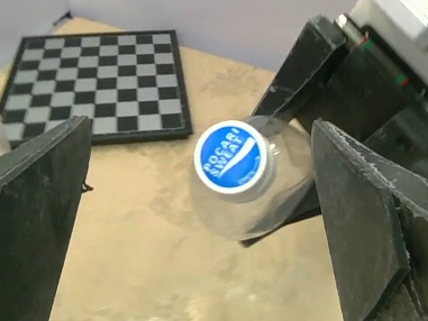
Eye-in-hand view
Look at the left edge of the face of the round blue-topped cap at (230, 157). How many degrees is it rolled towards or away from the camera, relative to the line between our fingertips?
Away by 11 degrees
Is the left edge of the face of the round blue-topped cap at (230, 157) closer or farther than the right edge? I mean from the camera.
Farther
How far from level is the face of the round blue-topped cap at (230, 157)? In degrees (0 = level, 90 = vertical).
34 degrees
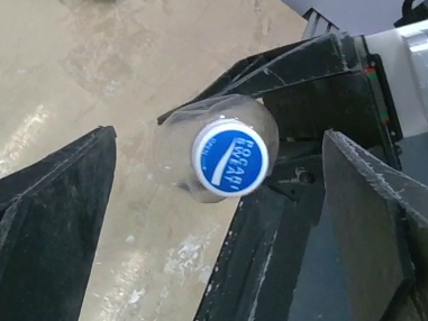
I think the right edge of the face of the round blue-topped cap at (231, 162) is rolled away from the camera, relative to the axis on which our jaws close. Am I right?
Yes
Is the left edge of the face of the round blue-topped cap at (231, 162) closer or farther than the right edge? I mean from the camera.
Closer
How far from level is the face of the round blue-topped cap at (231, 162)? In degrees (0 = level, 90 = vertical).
32 degrees
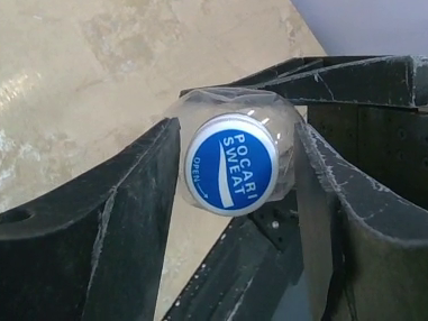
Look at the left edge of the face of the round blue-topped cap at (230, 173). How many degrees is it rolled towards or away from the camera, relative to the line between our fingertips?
Towards by 2 degrees
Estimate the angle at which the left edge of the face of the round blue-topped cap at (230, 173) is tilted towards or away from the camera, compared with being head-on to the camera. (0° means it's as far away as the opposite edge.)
0 degrees
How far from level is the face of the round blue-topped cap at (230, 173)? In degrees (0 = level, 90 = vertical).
45 degrees
